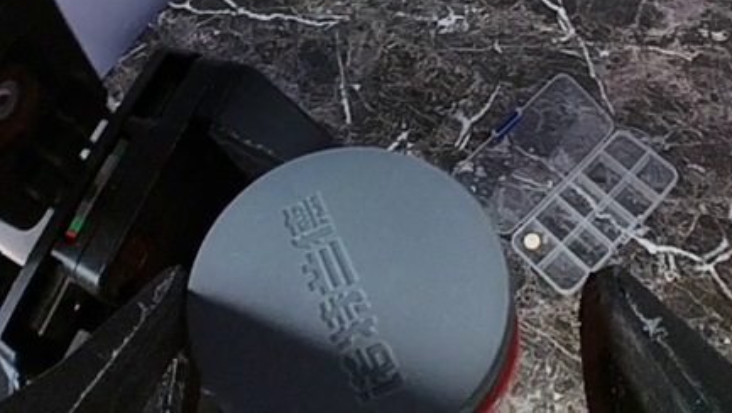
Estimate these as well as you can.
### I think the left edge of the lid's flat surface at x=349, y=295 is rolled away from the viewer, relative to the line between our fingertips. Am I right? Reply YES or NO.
YES

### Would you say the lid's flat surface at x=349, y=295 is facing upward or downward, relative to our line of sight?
upward

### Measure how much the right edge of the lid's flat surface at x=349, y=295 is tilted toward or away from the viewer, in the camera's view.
toward the viewer by 21°

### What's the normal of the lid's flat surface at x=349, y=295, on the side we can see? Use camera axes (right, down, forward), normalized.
x=-0.32, y=-0.39, z=-0.86

